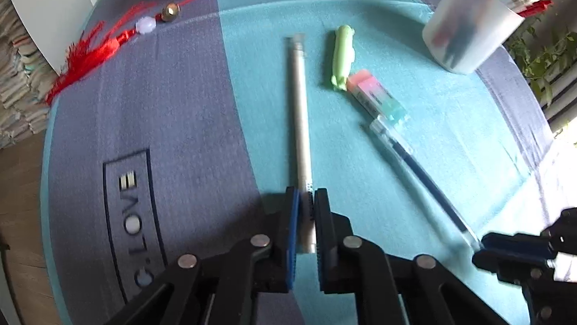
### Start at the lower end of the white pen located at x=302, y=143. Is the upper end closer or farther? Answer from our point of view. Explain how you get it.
Ends: upper x=296, y=34; lower x=310, y=252
Axis, lower to upper (right, down, forward): (-0.04, -0.95, 0.32)
Result: farther

